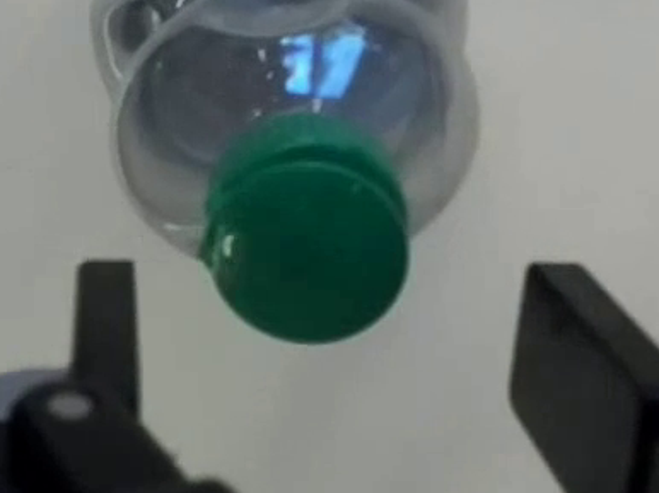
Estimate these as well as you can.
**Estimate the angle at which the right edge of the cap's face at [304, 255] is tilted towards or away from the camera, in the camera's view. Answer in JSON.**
{"direction": "away", "degrees": 4}

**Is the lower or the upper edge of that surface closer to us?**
upper

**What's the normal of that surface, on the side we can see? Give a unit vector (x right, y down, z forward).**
x=0.08, y=0.38, z=-0.92

